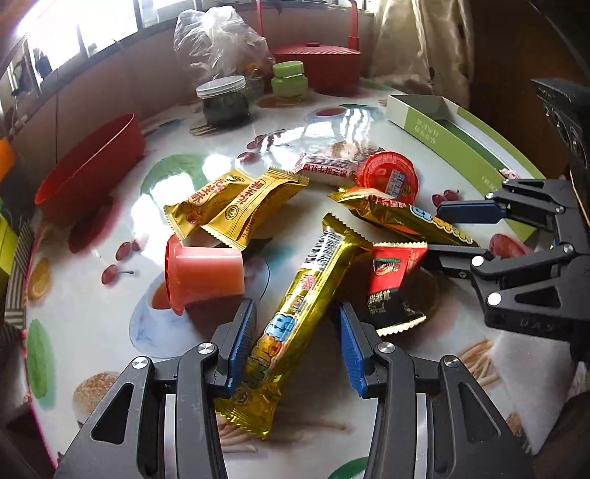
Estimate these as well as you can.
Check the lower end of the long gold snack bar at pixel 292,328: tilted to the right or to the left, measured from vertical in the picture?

left

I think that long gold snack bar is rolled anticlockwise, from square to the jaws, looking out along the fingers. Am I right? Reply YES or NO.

NO

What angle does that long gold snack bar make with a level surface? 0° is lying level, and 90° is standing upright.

5°

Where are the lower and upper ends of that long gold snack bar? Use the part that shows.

234,430 and 344,220

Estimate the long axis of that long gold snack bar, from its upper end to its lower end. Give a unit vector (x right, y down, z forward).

(-0.45, 0.78, -0.43)

